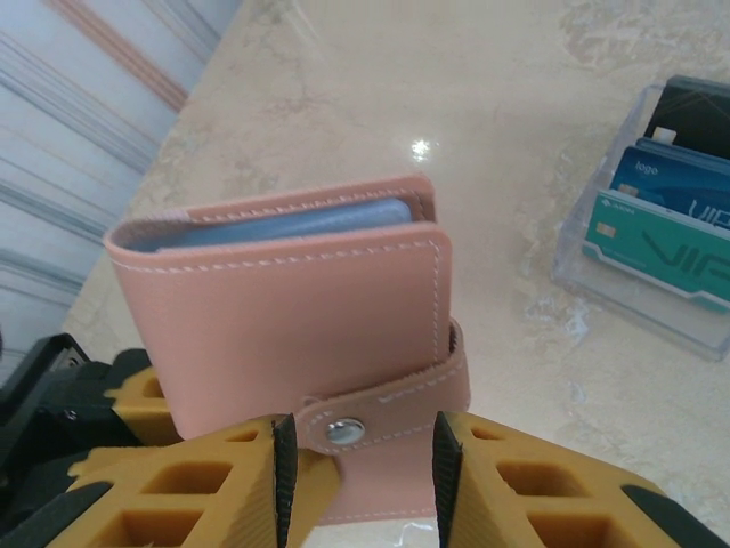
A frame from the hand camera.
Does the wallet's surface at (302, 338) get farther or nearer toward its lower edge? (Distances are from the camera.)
farther
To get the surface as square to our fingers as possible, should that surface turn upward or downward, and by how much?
turn it upward by 5°
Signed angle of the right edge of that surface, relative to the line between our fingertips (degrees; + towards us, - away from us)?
-3
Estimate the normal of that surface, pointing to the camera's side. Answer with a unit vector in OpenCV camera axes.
[0.05, 0.54, -0.84]
